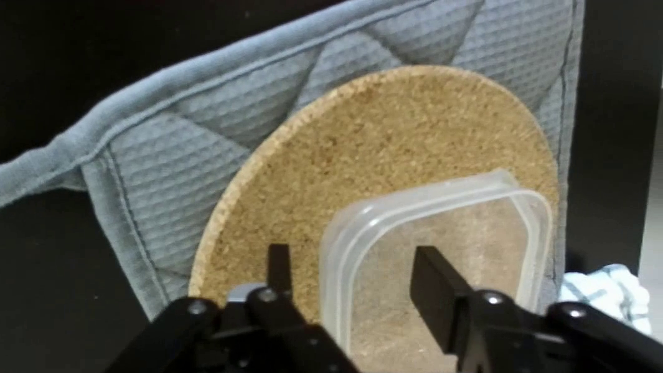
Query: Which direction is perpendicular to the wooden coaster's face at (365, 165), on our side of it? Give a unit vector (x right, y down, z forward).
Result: [0.49, 0.30, -0.82]
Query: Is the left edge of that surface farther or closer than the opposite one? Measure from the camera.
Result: Closer.
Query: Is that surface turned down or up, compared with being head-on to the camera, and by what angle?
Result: 19° down.
